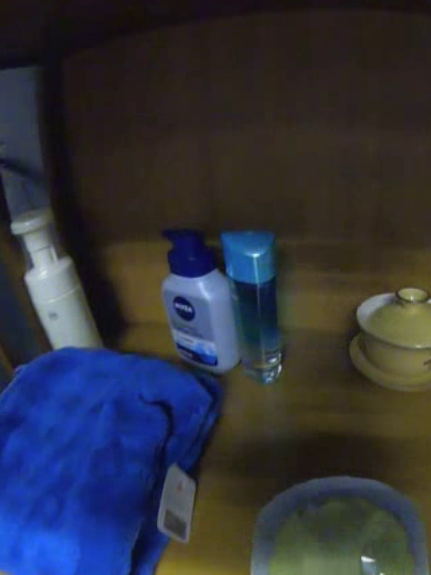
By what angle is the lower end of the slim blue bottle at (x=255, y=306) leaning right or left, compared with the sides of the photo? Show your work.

Ends: lower (x=266, y=382); upper (x=246, y=229)
Result: 8° right.

